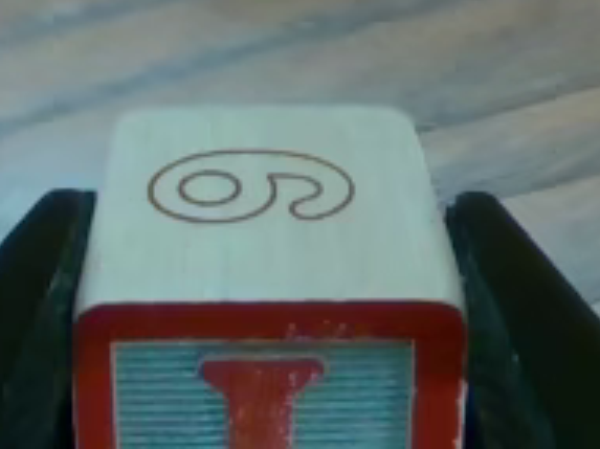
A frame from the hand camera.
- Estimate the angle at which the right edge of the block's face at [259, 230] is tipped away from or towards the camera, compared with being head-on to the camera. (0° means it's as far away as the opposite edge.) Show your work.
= Normal (right, down, forward): x=0.00, y=-0.82, z=-0.57
Result: 2° towards the camera
